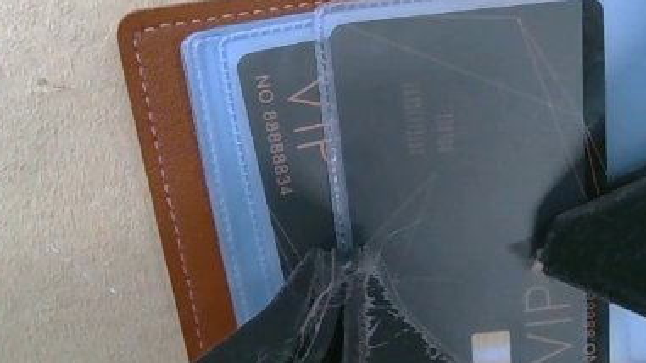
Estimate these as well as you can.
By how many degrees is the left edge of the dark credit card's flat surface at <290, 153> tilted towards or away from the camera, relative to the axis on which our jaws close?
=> 2° towards the camera
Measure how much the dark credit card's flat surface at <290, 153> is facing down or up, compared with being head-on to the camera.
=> 13° down
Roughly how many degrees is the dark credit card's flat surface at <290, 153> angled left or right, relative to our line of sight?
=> 5° left
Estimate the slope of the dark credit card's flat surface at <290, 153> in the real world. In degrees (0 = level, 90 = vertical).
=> 8°
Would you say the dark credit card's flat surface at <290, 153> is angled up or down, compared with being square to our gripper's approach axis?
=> Up
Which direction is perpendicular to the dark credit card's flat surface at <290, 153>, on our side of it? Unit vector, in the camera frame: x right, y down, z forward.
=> (-0.03, 0.26, -0.96)
